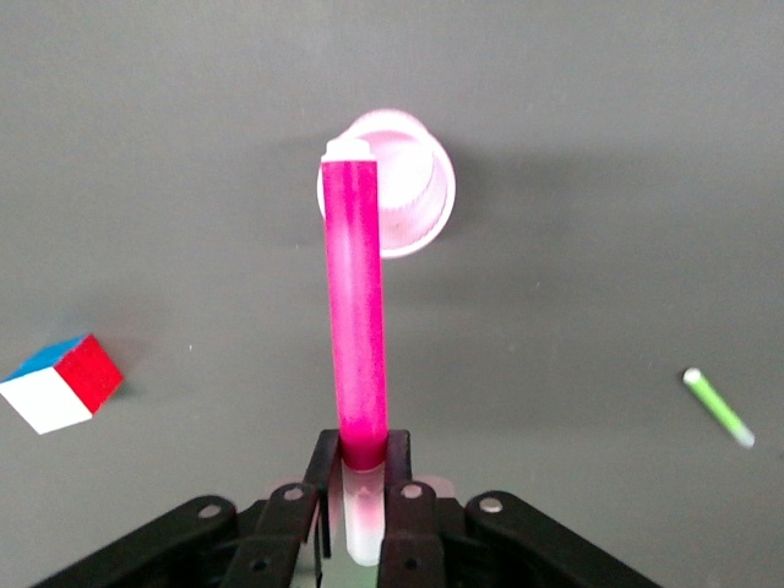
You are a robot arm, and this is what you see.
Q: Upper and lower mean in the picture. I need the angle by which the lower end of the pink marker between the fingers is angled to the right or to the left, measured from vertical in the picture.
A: 3° right
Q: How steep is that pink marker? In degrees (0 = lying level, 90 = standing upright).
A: 14°
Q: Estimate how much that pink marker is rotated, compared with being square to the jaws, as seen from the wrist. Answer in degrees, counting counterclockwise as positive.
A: 1
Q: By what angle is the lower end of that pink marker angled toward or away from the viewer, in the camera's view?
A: 14° away
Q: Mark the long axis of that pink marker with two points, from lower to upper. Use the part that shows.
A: (365,470) and (347,138)
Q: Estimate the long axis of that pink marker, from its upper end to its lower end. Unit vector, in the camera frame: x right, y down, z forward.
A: x=0.04, y=0.98, z=0.20
